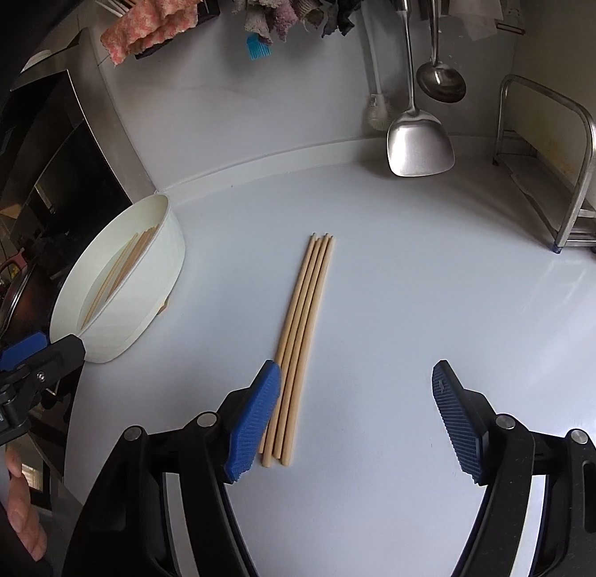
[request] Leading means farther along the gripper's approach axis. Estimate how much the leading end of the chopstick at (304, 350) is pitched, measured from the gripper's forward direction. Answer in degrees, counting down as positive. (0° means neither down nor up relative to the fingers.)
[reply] -41
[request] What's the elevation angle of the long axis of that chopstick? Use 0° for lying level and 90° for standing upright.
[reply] 0°.
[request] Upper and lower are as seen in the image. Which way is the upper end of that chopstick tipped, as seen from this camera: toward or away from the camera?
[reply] Away from the camera.
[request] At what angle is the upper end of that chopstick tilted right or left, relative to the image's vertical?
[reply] Right by 12°.
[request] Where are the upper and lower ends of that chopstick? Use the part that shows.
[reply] (331, 235) and (283, 465)
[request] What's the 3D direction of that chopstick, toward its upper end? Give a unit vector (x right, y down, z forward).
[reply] x=0.23, y=-0.79, z=0.57
